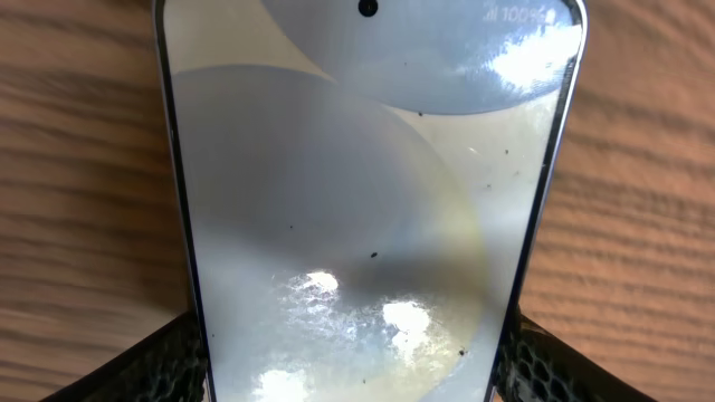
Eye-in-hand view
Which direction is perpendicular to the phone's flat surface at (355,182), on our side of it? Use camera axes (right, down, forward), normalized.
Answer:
x=0.02, y=0.33, z=-0.94
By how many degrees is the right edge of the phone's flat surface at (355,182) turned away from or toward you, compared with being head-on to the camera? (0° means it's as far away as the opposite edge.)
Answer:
1 degree away.
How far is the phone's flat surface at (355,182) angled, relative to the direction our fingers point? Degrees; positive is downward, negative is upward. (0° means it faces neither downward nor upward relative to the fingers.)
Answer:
-7
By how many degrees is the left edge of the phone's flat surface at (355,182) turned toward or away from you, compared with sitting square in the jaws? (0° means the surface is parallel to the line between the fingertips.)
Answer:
1 degree toward.
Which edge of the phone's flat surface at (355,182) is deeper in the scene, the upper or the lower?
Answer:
Lower.
